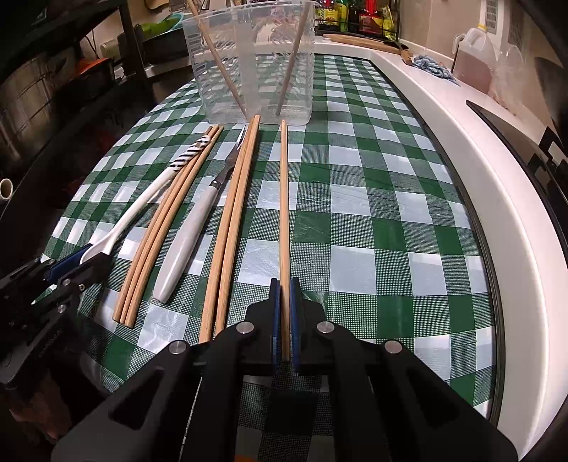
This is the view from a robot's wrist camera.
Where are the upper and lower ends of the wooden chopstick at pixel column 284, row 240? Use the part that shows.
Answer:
column 283, row 119 and column 285, row 361
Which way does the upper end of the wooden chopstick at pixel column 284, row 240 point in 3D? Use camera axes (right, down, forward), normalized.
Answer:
(0.00, -0.82, 0.58)
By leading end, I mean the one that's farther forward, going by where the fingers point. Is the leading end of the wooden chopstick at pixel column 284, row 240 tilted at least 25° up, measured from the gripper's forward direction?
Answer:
Yep
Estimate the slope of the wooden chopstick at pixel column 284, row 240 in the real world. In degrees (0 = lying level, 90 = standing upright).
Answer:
1°
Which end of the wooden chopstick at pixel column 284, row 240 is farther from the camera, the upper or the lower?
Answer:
The upper end
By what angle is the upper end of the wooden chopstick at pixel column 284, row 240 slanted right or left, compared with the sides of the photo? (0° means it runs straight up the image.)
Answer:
0°
